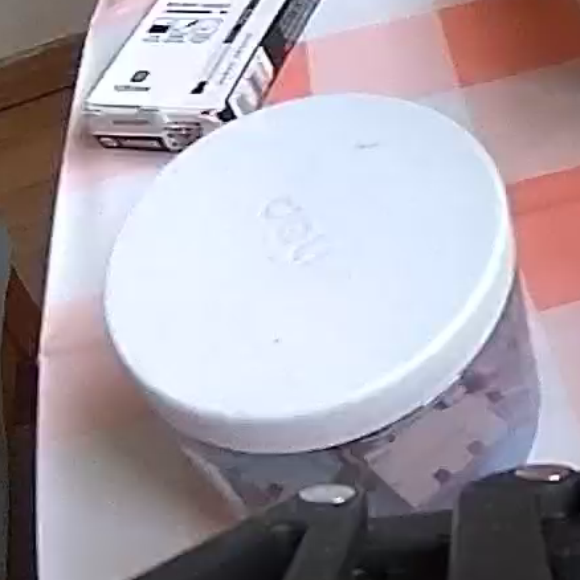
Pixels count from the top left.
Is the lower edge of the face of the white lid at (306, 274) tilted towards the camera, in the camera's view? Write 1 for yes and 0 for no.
1
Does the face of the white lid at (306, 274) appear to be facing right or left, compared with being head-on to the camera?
left
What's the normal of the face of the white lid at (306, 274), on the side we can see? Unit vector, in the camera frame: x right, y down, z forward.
[-0.26, -0.64, -0.72]
